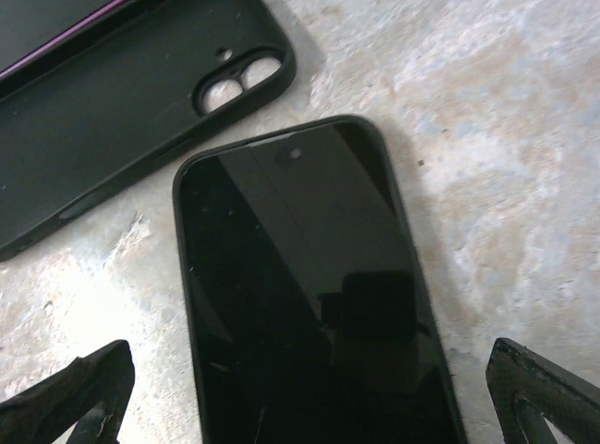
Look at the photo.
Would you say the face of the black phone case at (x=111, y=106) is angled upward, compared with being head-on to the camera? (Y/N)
Y
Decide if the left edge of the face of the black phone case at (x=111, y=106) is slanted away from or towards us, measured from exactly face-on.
Away from us
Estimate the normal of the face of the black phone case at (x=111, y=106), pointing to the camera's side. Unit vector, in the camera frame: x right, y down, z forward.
(-0.16, -0.24, -0.96)
